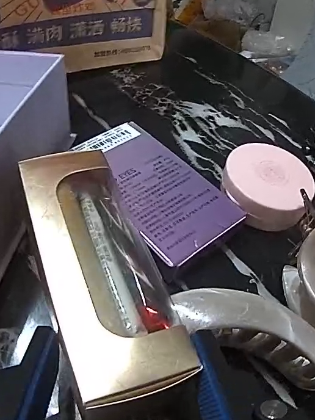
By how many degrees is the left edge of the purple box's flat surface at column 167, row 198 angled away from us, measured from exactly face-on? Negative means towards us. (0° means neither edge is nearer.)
-8
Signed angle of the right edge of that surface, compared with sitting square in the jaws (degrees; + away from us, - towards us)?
0
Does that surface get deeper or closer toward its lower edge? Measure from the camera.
closer
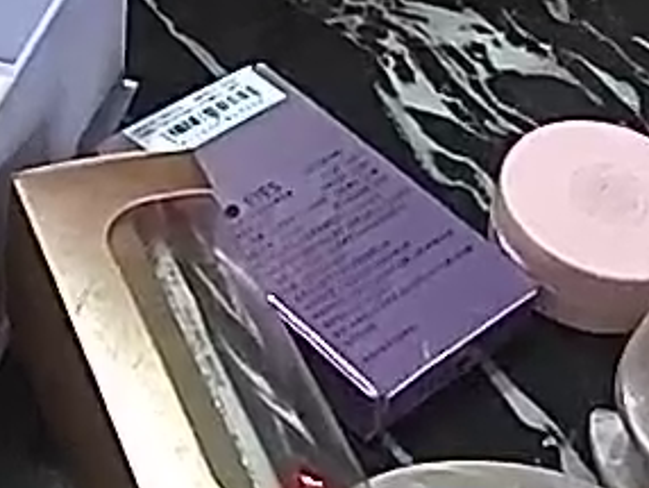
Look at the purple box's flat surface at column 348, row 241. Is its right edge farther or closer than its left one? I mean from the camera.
farther
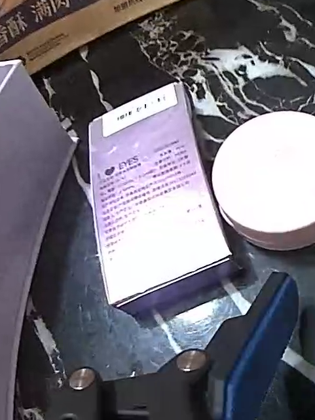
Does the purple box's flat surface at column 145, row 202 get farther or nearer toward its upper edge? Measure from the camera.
farther
